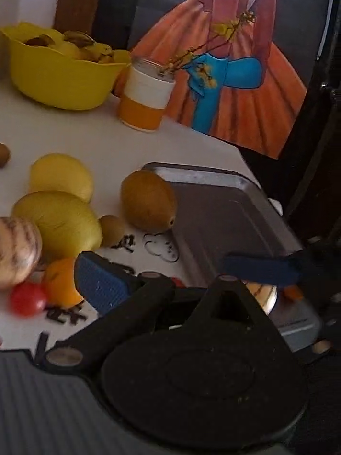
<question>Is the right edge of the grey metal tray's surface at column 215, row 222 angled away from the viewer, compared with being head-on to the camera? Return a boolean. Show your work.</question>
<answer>Normal (right, down, forward): [0.40, -0.74, -0.54]
Result: True</answer>
